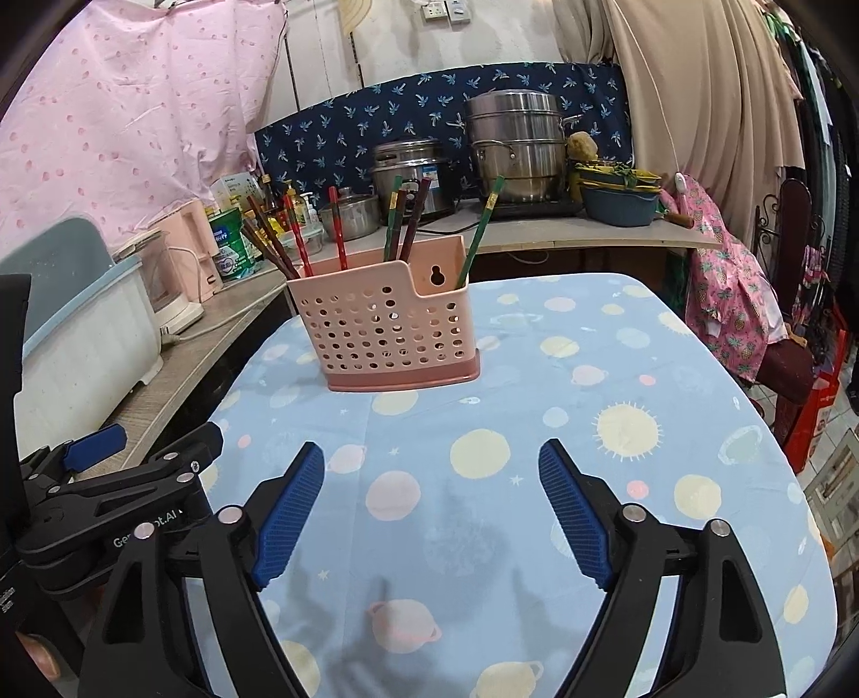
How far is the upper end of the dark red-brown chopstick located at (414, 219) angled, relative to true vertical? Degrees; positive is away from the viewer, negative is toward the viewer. -6
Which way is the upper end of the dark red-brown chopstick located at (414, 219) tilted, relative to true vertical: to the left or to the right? To the right.
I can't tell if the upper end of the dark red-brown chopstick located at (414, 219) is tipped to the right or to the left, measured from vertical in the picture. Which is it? To the right.
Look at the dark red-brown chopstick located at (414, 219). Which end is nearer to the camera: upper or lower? The upper end.
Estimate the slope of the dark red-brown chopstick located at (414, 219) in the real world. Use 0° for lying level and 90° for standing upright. 63 degrees.
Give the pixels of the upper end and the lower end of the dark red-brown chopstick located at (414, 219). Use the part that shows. (427, 178) and (402, 260)
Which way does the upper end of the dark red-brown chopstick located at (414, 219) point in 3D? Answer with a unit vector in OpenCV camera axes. [0.28, -0.77, -0.57]
